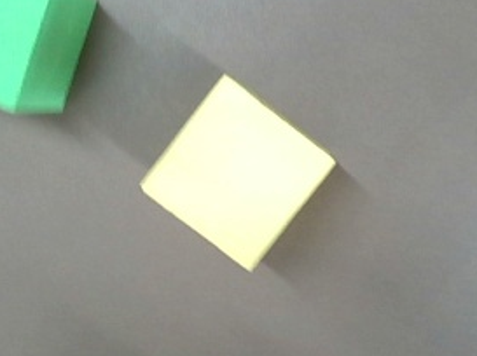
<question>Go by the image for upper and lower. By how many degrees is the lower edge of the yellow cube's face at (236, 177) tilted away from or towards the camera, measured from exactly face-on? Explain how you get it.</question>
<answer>Normal (right, down, forward): [-0.08, 0.12, -0.99]
Result: 7 degrees away from the camera</answer>
